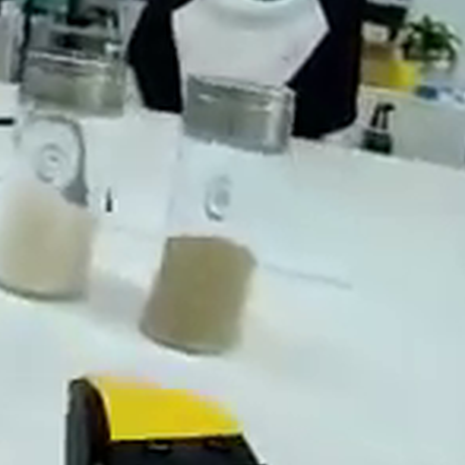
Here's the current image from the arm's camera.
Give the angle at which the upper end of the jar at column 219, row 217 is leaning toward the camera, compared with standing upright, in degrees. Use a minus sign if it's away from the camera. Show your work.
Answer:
Ends: upper column 240, row 80; lower column 186, row 351
Axis, lower to upper (right, down, forward): x=0.19, y=-0.94, z=-0.28
Up: x=0.21, y=-0.94, z=-0.28
Result: 0
